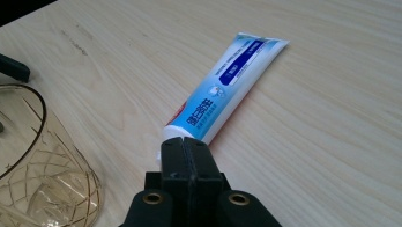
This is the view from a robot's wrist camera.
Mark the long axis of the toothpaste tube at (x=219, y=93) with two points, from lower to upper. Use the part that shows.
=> (x=174, y=148) and (x=270, y=28)
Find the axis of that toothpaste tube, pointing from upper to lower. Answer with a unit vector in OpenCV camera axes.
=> x=-0.47, y=0.59, z=-0.65
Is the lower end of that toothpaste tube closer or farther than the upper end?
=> closer
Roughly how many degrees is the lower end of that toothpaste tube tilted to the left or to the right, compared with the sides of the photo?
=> 39° left
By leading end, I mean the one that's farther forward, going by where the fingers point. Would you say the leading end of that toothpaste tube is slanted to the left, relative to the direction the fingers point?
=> no
